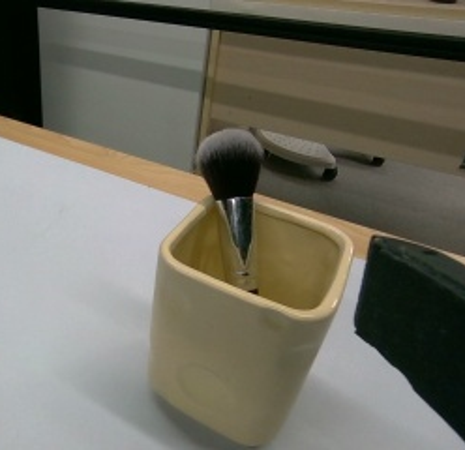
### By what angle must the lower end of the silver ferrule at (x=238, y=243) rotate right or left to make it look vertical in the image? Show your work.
Ends: lower (x=239, y=290); upper (x=238, y=197)
Result: Turn it 1 degree left.

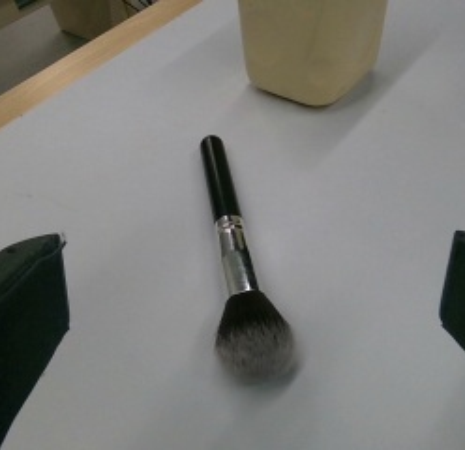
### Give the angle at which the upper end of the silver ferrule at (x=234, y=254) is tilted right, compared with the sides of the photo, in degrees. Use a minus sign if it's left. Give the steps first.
Ends: upper (x=226, y=215); lower (x=242, y=293)
Result: -12

